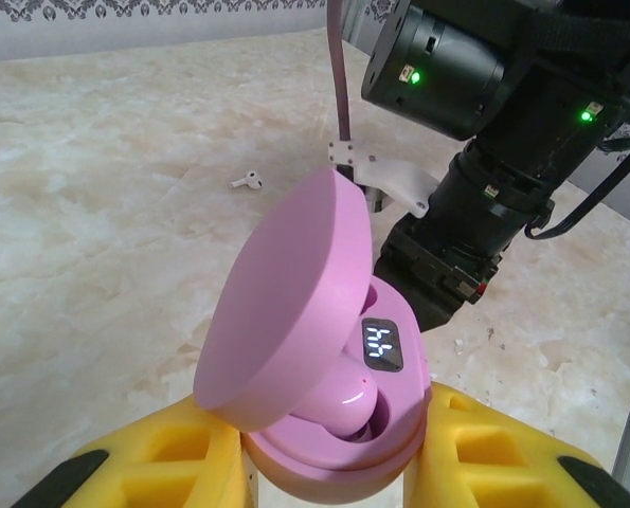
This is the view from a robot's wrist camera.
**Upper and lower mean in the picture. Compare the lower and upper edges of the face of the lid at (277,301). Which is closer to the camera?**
the lower edge

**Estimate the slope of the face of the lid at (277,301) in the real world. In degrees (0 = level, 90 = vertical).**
65°

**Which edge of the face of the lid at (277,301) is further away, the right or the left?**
the left edge

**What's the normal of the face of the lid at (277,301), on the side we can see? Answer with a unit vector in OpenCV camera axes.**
[-0.77, -0.51, -0.38]

